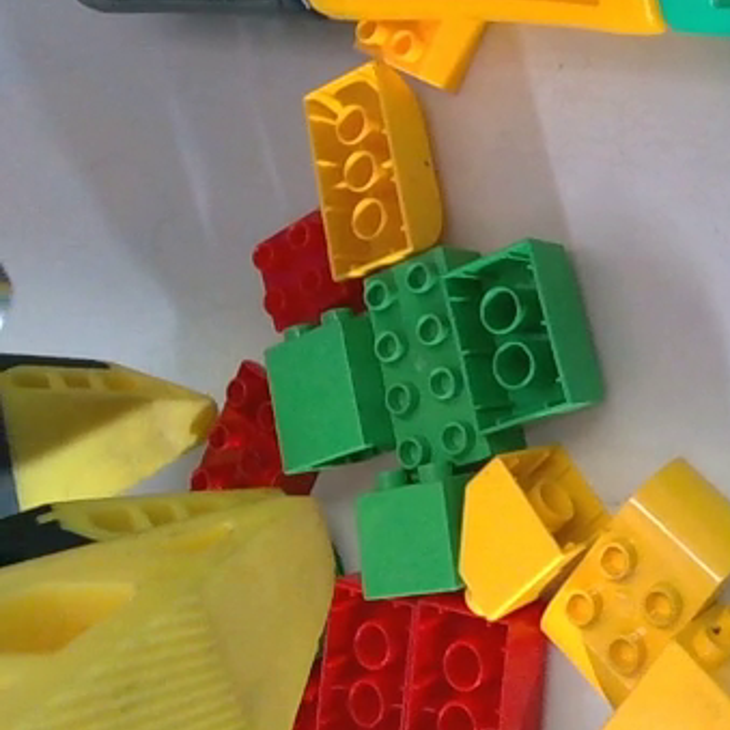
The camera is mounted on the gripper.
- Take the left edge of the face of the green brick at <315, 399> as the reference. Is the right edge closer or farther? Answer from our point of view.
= closer
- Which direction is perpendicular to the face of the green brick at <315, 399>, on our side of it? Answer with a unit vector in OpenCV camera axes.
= x=-0.68, y=0.00, z=-0.73
